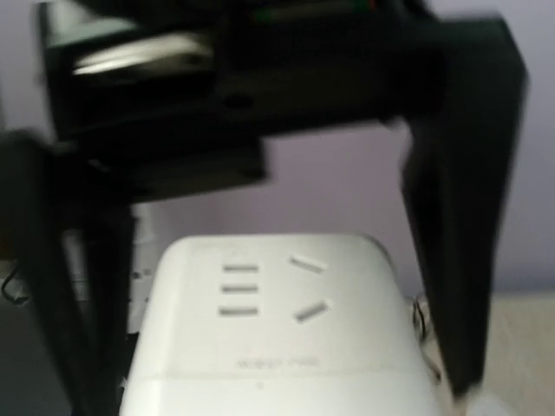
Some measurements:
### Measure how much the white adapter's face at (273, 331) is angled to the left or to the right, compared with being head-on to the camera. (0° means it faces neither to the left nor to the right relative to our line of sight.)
2° to the right

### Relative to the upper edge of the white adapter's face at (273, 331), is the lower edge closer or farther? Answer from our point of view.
closer

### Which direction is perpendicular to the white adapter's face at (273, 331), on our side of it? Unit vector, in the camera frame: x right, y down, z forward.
[0.03, -0.83, -0.56]

